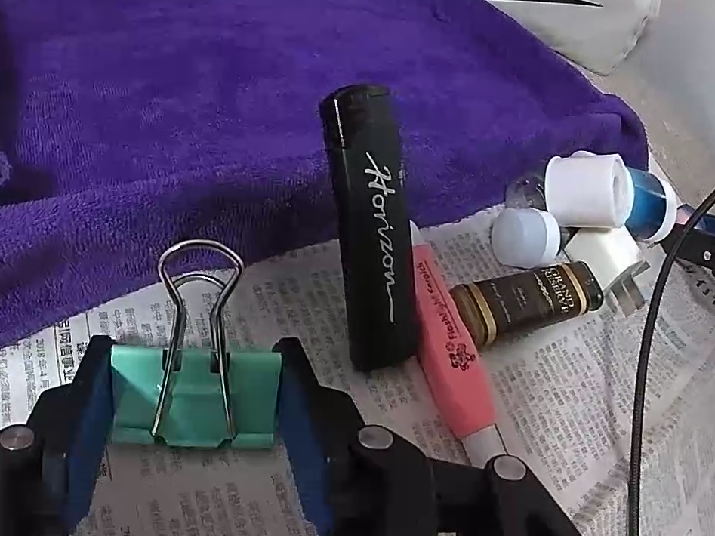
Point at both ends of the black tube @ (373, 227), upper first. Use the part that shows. (351, 85) and (384, 370)
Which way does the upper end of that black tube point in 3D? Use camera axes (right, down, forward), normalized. [-0.11, -0.97, -0.19]
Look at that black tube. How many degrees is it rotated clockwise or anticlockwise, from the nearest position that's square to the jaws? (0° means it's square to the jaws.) 10° anticlockwise
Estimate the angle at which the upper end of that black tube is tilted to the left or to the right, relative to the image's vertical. 7° left
